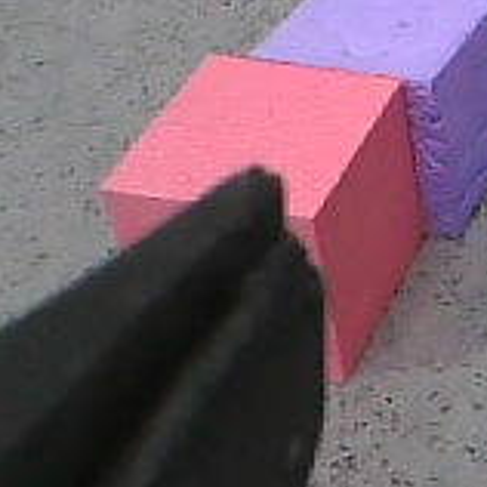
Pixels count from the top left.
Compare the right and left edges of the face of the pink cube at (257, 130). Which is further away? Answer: The left edge.
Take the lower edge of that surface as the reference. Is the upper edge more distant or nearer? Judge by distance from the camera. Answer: More distant.
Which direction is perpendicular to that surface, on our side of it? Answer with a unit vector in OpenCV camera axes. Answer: (-0.19, -0.73, -0.66)
